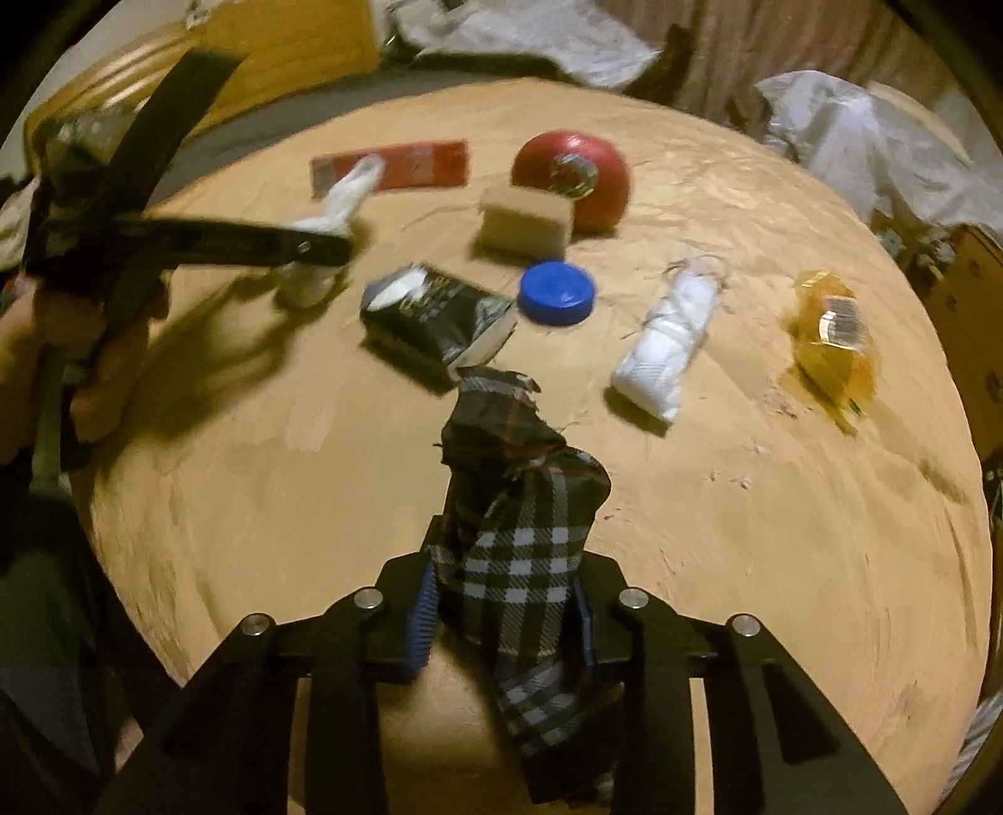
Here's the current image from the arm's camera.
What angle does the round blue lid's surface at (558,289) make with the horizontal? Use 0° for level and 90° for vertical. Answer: 3°
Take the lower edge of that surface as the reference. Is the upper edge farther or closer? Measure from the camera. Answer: farther
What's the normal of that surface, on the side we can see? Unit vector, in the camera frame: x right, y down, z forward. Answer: (0.00, -0.54, -0.84)
